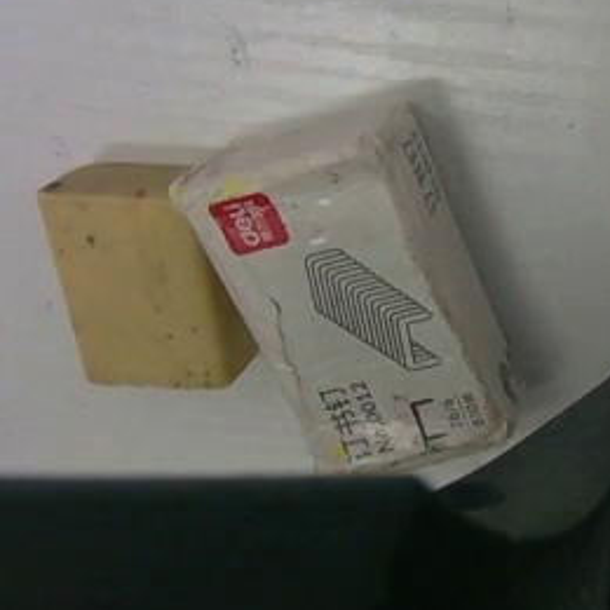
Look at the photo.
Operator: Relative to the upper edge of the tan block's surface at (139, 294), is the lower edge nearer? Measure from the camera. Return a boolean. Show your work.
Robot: Normal (right, down, forward): [-0.37, 0.47, -0.80]
Result: false
